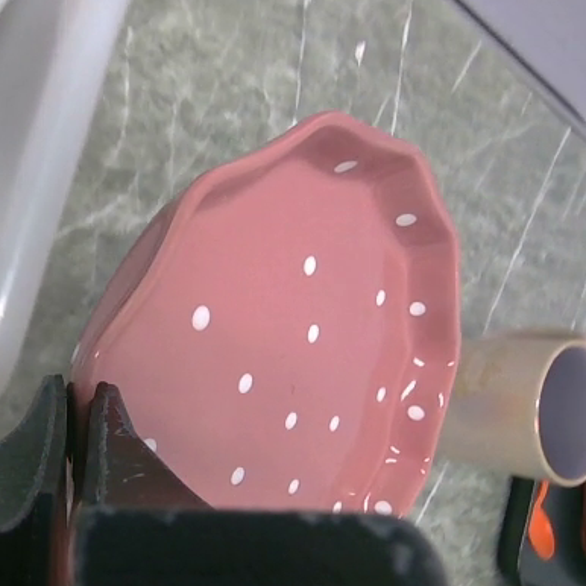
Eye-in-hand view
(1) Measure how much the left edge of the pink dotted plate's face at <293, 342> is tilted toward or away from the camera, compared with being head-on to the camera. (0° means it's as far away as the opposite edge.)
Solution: 46 degrees toward
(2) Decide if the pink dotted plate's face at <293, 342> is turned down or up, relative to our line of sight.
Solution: Down
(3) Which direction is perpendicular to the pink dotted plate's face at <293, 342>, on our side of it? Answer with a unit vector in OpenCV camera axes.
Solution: [0.71, 0.12, -0.70]
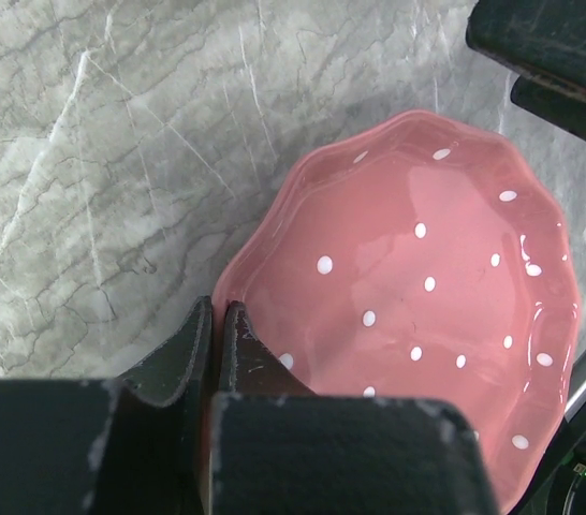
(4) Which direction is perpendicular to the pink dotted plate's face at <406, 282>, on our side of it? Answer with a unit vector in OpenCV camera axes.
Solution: [0.49, 0.12, -0.86]
